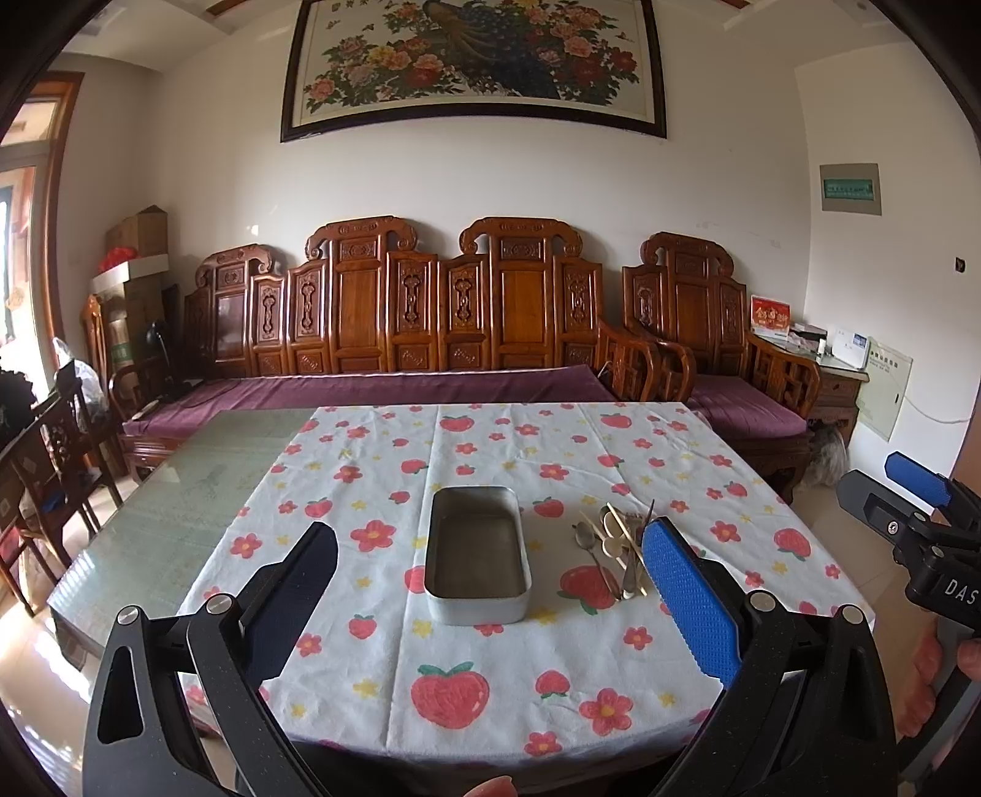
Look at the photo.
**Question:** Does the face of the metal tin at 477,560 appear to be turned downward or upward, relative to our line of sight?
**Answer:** Up

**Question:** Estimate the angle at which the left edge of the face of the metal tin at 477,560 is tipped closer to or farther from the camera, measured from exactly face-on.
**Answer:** 1° farther

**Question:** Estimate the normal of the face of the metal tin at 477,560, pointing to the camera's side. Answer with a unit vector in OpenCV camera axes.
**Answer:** [0.00, -0.92, -0.40]

